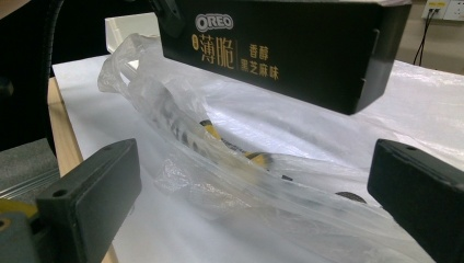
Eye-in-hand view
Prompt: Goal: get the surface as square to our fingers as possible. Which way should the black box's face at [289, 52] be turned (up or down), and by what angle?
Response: turn it up by 12°

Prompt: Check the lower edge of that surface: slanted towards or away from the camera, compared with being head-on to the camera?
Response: away

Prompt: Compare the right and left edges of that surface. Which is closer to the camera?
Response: right

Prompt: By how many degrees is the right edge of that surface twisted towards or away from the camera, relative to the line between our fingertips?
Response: towards by 40°

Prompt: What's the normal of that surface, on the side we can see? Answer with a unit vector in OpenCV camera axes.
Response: x=-0.64, y=0.38, z=-0.66

